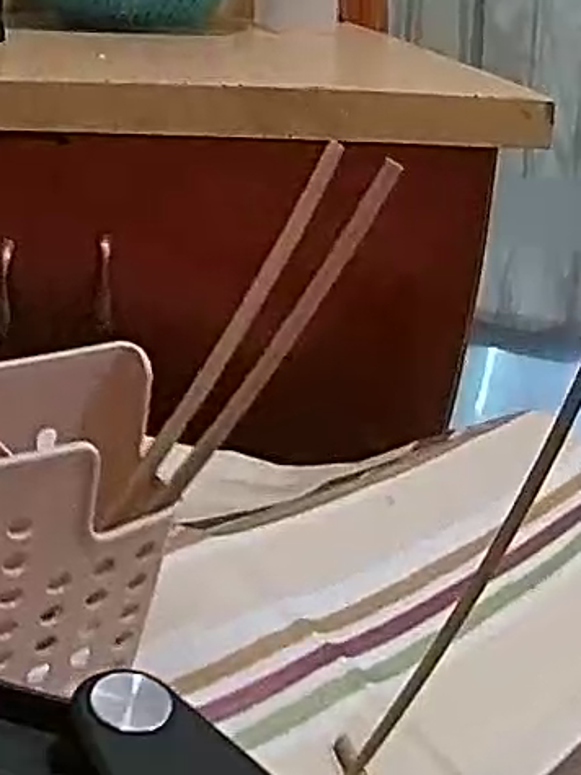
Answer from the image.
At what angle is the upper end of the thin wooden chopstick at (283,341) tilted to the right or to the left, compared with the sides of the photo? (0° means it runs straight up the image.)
right by 34 deg

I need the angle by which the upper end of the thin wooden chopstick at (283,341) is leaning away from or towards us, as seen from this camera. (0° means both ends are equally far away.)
towards by 1 deg

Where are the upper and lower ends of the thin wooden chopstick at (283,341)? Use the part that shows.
(395,160) and (155,511)

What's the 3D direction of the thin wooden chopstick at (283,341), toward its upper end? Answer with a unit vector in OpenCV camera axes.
(0.60, -0.80, -0.04)

